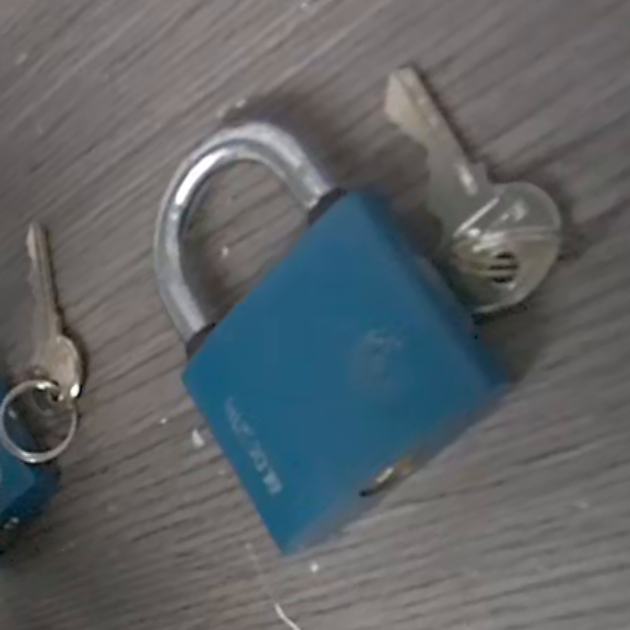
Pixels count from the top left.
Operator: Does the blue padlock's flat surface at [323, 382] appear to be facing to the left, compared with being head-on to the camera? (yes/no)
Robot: yes
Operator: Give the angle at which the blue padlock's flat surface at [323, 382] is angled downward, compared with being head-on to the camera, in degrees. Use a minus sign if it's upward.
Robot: -2
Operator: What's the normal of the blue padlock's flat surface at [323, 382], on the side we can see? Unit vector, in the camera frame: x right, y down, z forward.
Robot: x=-0.52, y=-0.07, z=-0.85
